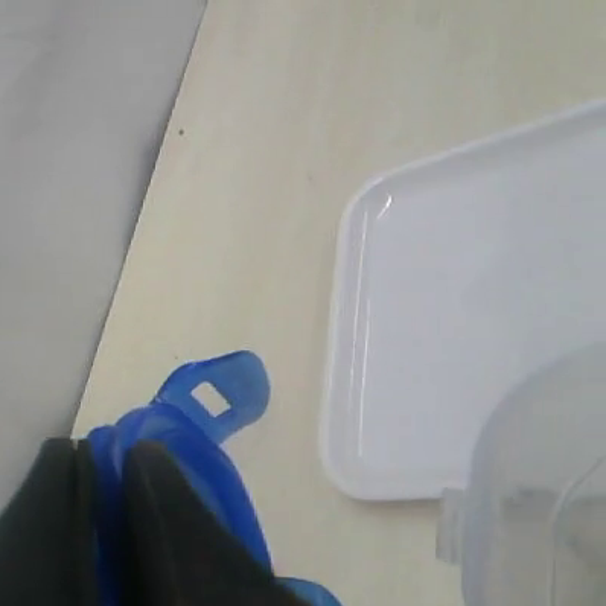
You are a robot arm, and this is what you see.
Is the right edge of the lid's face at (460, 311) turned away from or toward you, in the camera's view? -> toward me
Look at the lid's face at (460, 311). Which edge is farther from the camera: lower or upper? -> the upper edge
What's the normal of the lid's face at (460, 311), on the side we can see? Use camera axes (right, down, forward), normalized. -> [-0.52, -0.48, -0.71]
